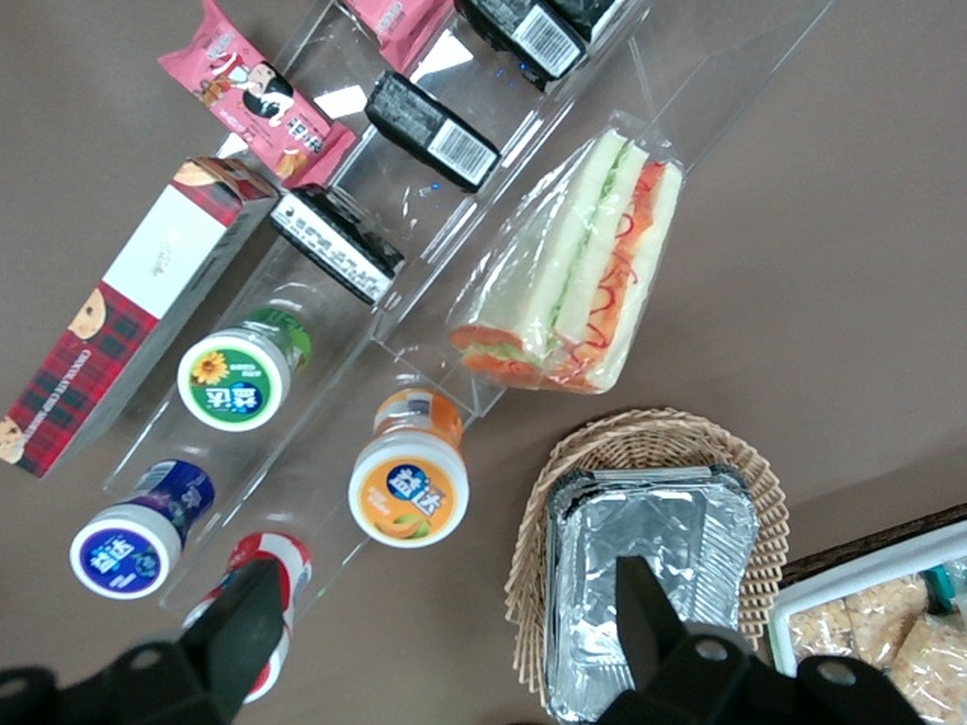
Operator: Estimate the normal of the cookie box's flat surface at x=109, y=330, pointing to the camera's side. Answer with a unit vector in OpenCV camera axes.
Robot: x=0.08, y=0.31, z=-0.95
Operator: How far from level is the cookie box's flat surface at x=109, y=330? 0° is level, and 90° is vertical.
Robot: 2 degrees
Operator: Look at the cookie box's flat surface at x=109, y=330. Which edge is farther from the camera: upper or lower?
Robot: lower
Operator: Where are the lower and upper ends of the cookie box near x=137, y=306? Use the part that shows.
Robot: x=24, y=471 and x=238, y=160
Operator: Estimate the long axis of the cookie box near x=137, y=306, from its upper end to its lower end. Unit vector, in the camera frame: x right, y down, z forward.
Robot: x=-0.64, y=0.74, z=0.20
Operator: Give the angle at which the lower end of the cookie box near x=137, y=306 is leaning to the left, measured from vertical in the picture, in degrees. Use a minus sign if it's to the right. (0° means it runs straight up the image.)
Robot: 35
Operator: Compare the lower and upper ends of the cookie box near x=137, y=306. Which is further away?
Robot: lower
